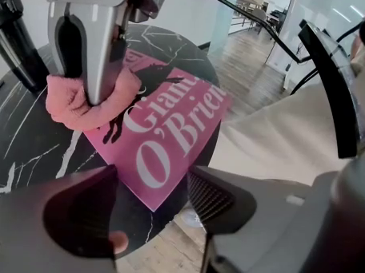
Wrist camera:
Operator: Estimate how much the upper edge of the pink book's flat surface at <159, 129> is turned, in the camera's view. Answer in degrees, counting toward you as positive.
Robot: -28
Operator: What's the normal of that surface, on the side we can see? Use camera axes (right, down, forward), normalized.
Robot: [0.17, -0.42, -0.89]
